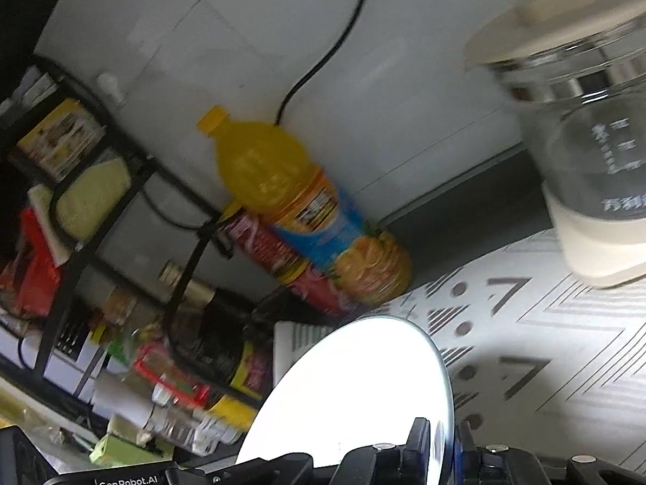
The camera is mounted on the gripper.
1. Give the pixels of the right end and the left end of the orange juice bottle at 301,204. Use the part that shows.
397,297 and 207,112
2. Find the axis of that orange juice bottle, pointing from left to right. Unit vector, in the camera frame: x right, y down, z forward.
x=0.70, y=0.65, z=0.30
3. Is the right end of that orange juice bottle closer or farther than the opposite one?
farther
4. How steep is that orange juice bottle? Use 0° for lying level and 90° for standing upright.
84 degrees
